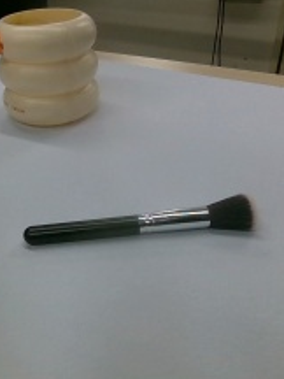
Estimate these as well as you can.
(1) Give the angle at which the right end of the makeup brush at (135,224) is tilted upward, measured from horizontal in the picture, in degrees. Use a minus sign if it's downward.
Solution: 6
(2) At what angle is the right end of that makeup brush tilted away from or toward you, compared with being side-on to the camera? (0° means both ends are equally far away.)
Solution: away by 7°
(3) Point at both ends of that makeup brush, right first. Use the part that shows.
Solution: (251,211) and (25,236)
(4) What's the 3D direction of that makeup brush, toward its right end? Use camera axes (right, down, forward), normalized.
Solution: (0.98, -0.11, 0.14)
